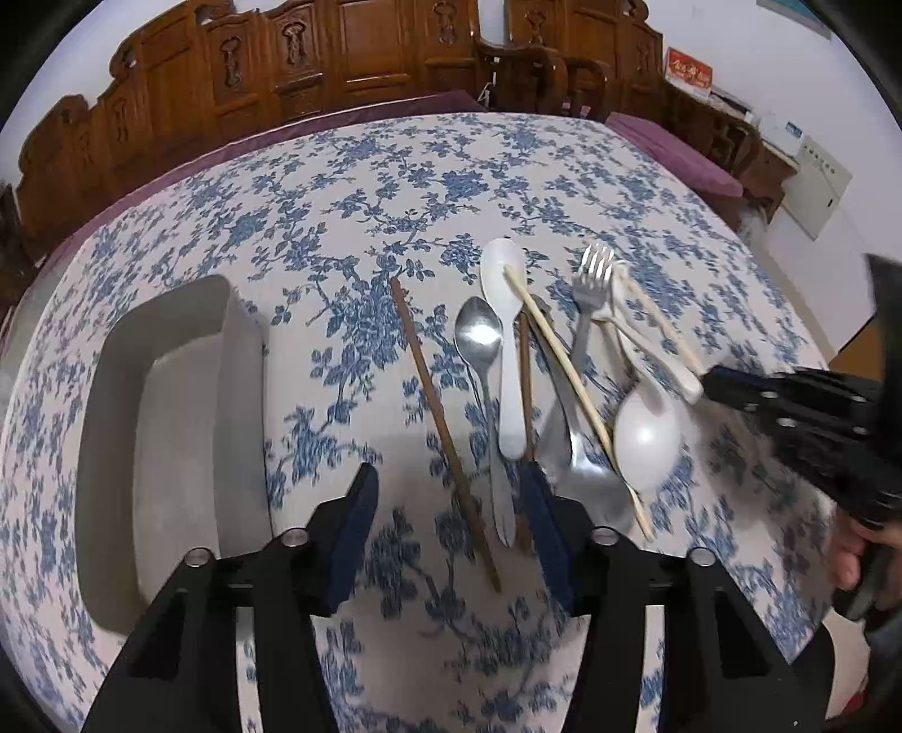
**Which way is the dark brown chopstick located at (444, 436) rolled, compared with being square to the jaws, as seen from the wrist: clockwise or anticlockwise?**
anticlockwise

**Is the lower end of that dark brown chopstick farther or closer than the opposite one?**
closer

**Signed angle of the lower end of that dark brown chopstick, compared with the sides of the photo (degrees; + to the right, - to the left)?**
18

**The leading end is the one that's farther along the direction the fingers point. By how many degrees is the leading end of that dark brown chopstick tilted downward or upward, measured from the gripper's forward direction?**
45 deg up

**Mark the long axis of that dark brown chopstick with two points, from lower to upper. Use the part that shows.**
(498, 592) and (393, 277)

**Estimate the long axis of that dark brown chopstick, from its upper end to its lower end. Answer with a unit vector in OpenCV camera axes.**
x=0.30, y=0.81, z=-0.50

